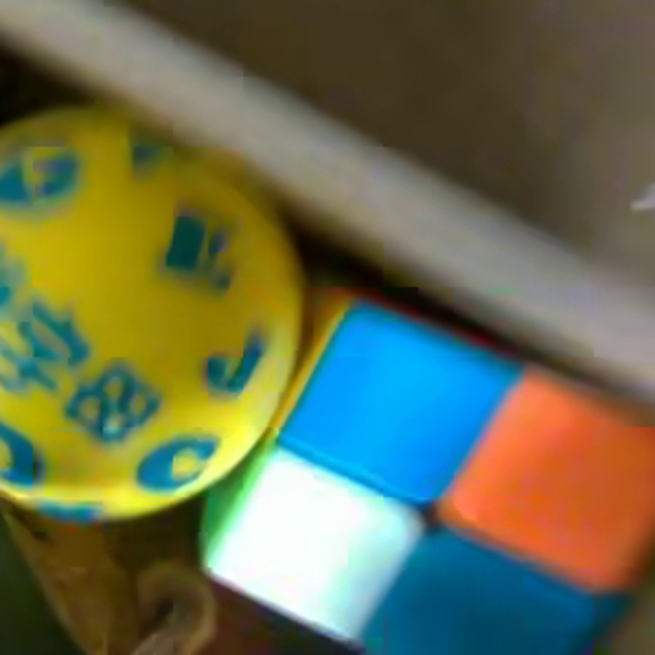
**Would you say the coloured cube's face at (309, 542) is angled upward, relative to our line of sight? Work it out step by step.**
Normal (right, down, forward): [0.18, 0.19, -0.96]
Result: No.

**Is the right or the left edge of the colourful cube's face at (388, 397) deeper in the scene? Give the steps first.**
Normal (right, down, forward): [0.21, 0.19, -0.96]
Result: Right.

